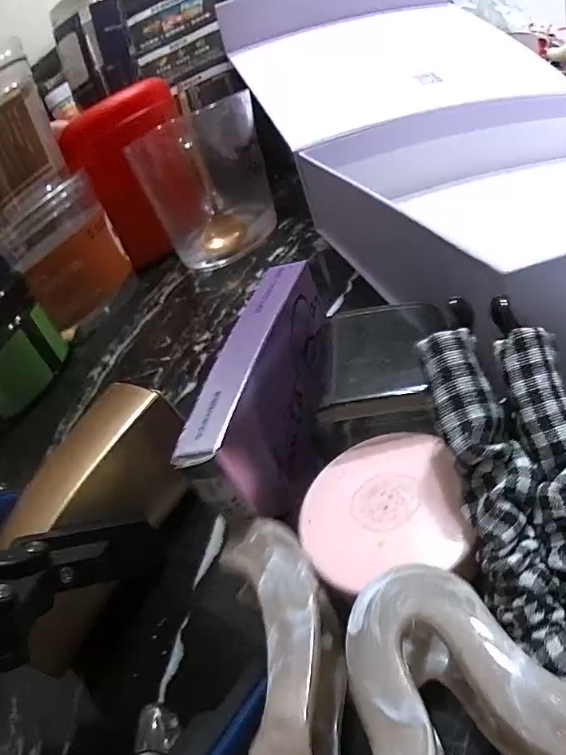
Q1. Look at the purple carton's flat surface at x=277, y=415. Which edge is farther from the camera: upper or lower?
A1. upper

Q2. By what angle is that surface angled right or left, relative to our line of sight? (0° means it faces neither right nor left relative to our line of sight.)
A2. right by 58°

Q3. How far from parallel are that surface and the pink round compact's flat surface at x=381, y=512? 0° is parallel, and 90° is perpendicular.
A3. 85°

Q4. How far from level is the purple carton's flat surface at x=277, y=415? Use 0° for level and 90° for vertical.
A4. 84°

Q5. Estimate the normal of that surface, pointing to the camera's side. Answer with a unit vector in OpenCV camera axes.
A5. (0.85, -0.17, -0.50)

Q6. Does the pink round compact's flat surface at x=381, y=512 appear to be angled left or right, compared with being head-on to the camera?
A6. left

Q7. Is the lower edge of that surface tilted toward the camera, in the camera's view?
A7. yes

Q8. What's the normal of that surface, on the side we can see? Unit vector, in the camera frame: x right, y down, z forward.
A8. (-0.39, -0.70, -0.59)

